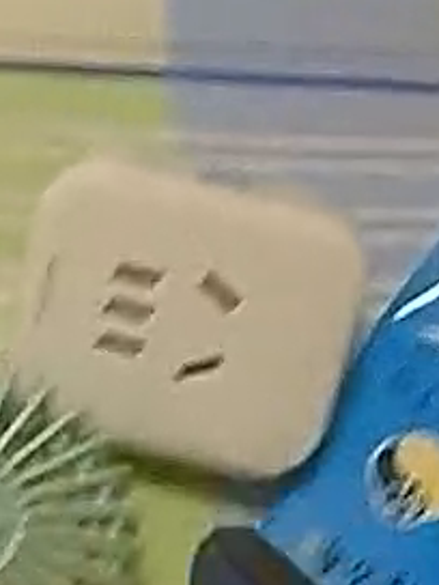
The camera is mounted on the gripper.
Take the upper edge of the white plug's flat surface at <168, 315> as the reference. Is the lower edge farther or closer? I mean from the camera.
farther
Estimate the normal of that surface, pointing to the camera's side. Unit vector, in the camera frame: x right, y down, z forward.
[0.00, 0.24, -0.97]
